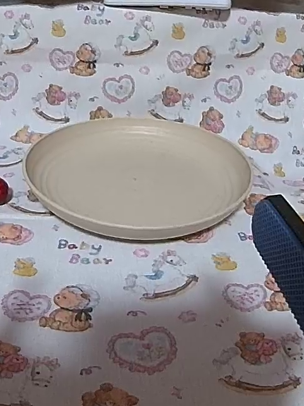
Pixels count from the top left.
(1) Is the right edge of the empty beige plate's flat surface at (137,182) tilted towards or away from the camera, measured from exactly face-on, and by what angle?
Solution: away from the camera by 8°
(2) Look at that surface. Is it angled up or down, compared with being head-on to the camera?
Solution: up
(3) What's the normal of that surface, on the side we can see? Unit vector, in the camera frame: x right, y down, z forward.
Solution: (0.10, -0.80, -0.59)
